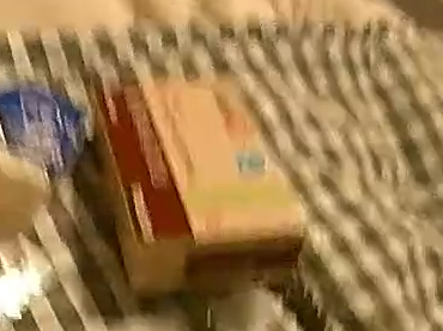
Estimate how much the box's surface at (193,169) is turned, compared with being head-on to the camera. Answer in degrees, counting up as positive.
48
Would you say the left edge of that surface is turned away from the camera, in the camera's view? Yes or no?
No
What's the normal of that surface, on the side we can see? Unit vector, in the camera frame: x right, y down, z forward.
(0.17, -0.74, -0.65)
